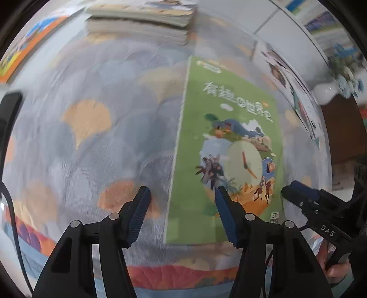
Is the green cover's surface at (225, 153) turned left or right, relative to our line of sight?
right
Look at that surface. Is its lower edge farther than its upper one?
no
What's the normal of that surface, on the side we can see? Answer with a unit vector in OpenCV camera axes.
[0.30, -0.25, -0.92]
